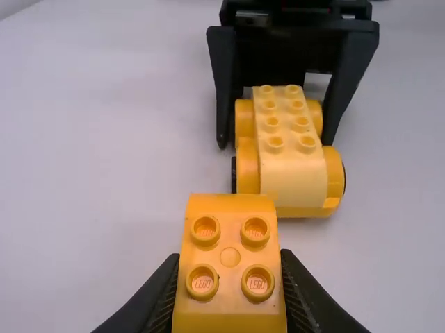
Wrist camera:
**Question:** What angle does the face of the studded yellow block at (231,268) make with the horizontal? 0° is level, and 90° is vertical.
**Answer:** 3 degrees

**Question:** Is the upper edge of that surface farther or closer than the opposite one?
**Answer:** farther

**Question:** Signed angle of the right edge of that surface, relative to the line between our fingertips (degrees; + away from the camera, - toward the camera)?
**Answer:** 0

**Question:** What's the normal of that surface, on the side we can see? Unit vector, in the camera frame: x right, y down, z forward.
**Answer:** [-0.02, -0.64, -0.77]

